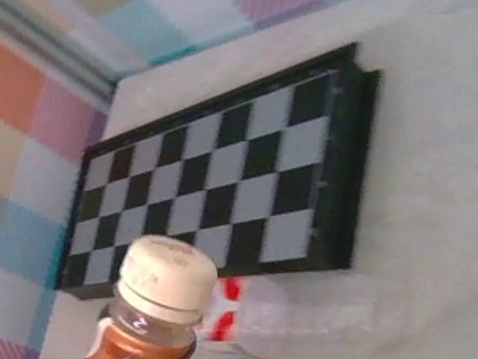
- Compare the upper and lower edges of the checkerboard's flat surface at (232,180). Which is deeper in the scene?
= upper
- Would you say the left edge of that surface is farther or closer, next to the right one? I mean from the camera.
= farther
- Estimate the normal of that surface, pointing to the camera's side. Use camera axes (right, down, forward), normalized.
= (-0.61, -0.43, -0.66)
